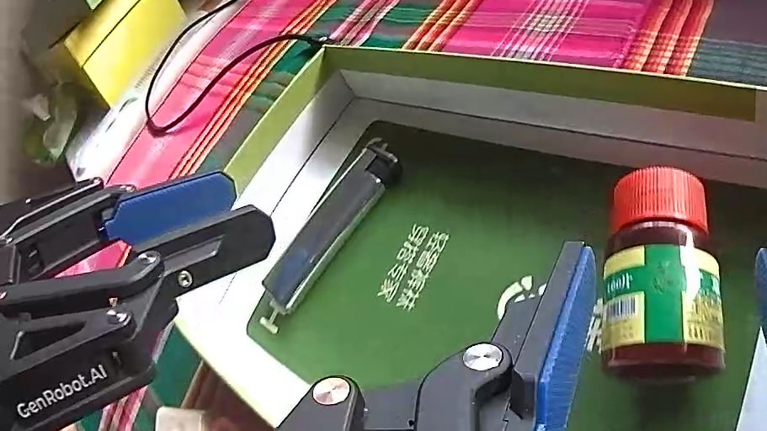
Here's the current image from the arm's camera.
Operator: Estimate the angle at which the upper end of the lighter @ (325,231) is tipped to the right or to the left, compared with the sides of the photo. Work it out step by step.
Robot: Ends: upper (391,150); lower (264,314)
Result: right by 38 degrees
